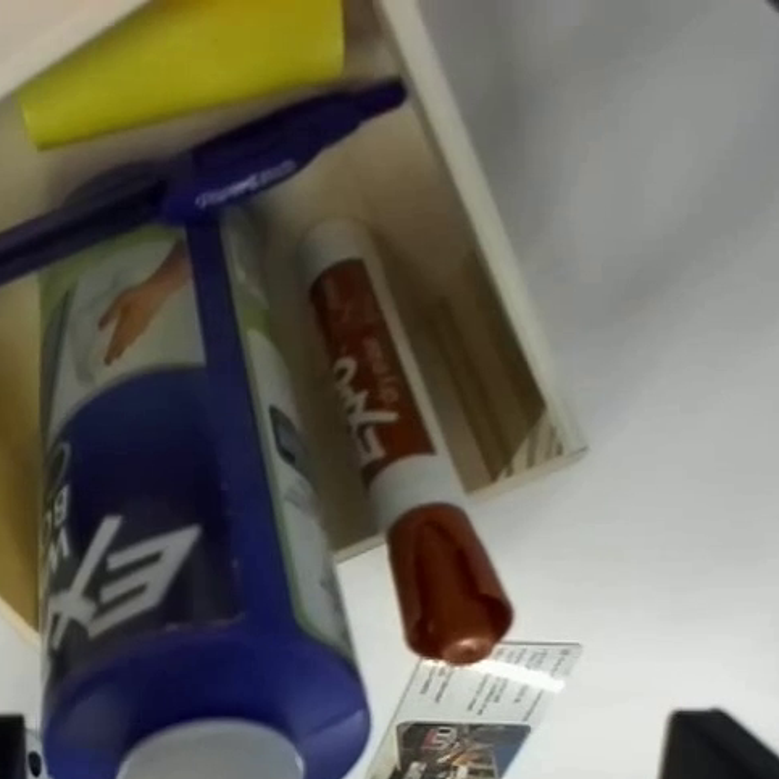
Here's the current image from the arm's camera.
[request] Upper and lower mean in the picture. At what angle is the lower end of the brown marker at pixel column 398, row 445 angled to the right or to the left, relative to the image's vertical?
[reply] right by 18 degrees
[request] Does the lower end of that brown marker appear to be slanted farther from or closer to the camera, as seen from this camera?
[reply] closer
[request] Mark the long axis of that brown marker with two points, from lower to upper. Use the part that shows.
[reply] column 471, row 663 and column 325, row 223
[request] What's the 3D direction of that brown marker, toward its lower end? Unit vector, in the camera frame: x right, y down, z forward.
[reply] x=0.23, y=0.65, z=-0.73
